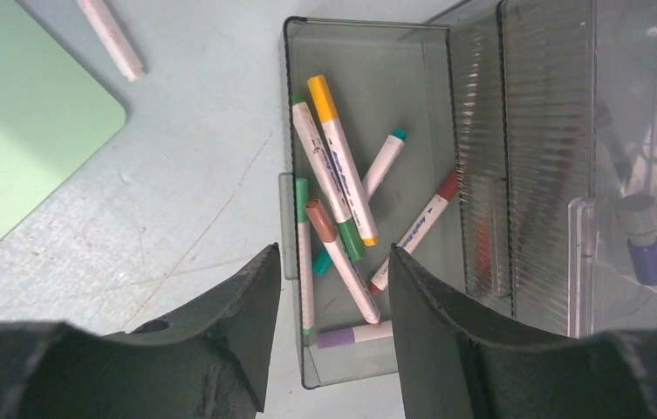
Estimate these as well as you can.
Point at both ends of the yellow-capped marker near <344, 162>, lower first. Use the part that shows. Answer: <372, 245> and <315, 76>
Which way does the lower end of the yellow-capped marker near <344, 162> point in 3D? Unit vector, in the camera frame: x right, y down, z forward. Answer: [0.33, 0.93, 0.16]
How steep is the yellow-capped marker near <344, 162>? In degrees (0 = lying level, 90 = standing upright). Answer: 7°.
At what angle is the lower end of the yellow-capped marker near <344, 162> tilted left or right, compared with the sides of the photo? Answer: Right by 19°.
